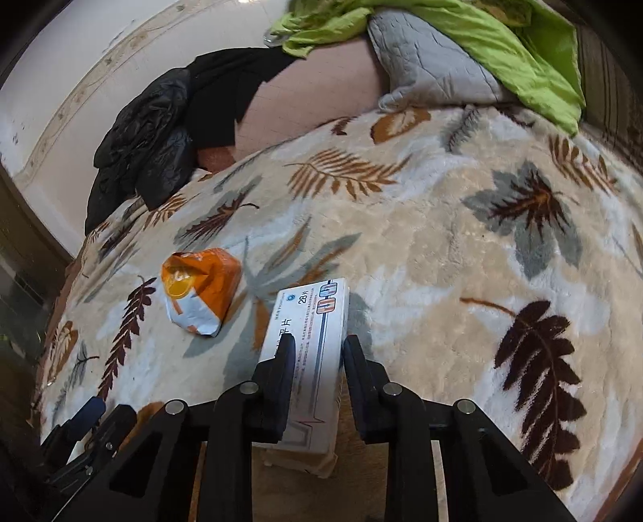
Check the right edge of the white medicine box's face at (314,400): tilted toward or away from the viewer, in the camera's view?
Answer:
Toward.
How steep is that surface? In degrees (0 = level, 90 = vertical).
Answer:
5 degrees.
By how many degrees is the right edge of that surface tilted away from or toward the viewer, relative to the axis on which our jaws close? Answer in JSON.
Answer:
{"direction": "toward", "degrees": 20}
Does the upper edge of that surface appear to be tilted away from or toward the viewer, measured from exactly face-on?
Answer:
Away.
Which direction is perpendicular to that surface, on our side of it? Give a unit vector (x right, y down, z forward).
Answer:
[-0.33, -0.70, -0.63]
